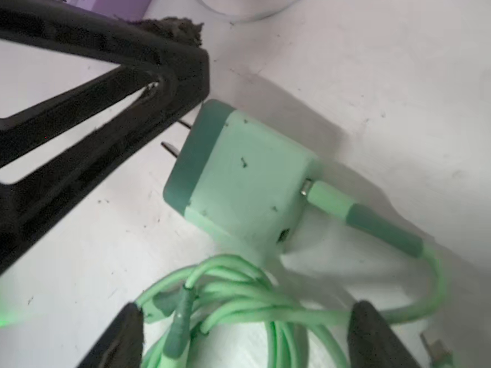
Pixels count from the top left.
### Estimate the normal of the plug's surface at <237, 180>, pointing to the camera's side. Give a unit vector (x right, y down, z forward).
(-0.29, 0.02, -0.96)

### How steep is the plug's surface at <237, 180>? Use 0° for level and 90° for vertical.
18°

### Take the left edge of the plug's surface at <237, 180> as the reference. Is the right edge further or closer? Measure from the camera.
closer

